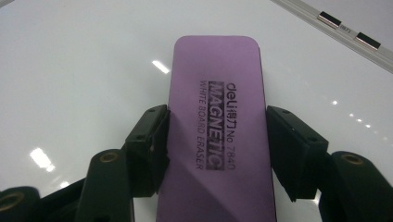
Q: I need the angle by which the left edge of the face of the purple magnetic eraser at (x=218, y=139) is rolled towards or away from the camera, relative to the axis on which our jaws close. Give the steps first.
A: Normal (right, down, forward): x=-0.03, y=-0.35, z=-0.94
Line between the fingertips: x=1.00, y=0.01, z=0.01
Result: 2° away
